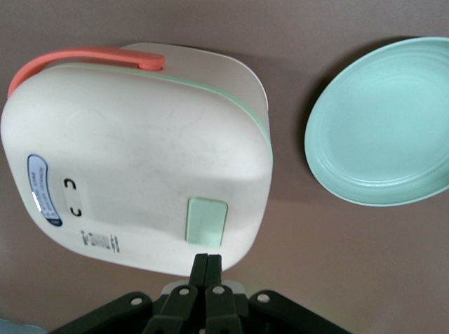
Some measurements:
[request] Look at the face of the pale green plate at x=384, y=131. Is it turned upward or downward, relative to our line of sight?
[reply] downward
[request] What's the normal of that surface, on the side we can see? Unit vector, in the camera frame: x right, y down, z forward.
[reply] (-0.13, 0.51, -0.85)
